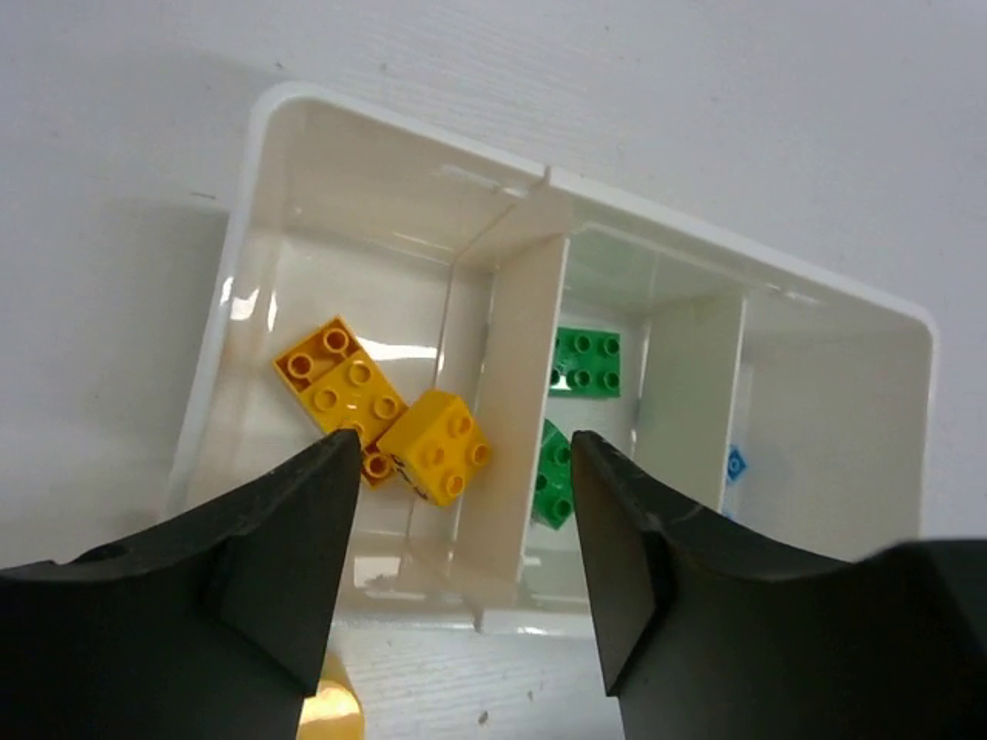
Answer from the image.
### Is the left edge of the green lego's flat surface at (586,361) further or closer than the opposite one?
closer

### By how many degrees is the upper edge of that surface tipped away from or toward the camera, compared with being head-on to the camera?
6 deg away

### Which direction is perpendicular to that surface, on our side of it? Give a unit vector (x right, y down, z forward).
x=0.40, y=-0.08, z=-0.92

